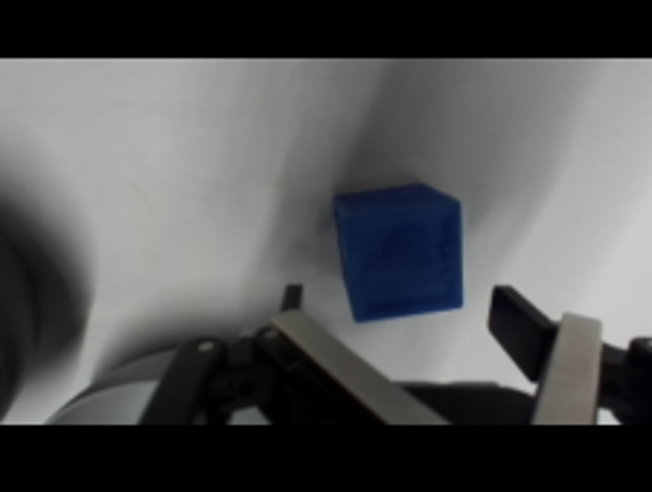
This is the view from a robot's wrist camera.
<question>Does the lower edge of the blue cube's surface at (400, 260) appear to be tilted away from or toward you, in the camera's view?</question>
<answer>Away from me</answer>
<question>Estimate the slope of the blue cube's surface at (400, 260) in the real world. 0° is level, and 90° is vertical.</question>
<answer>2 deg</answer>
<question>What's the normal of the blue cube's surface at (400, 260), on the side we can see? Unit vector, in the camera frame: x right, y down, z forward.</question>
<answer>[0.03, 0.30, -0.95]</answer>
